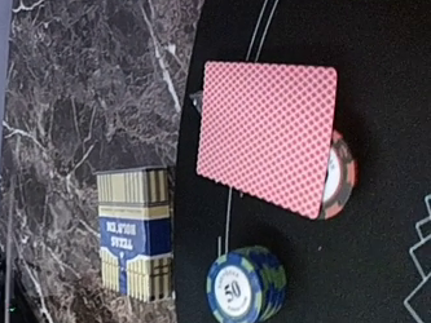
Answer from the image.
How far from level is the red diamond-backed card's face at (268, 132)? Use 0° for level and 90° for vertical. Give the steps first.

Normal (right, down, forward): (-0.74, 0.03, -0.67)
Up: (-0.72, 0.05, -0.69)
Result: 2 degrees

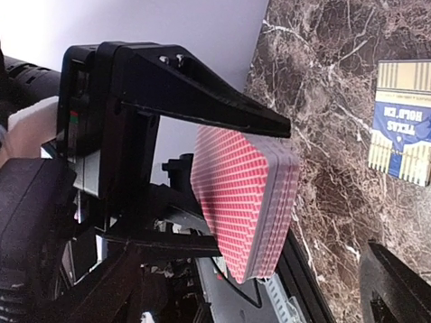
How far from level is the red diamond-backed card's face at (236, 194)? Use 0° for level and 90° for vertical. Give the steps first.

Normal (right, down, forward): (-0.94, 0.01, -0.33)
Up: (-0.96, -0.02, -0.27)
Result: 4 degrees

